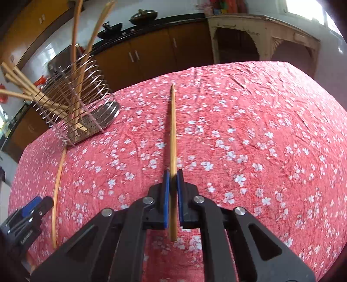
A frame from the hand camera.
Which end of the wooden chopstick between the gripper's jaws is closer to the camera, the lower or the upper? the lower end
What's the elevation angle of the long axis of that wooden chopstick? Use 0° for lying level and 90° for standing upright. 2°
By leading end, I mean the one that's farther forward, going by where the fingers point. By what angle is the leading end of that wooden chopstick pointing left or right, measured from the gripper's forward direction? 0°
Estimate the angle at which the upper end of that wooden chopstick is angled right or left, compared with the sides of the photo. 0°
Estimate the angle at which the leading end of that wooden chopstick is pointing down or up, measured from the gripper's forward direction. 34° up
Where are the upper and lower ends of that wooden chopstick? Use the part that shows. (173, 83) and (173, 241)
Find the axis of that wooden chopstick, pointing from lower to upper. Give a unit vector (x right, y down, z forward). x=0.00, y=-0.75, z=0.66
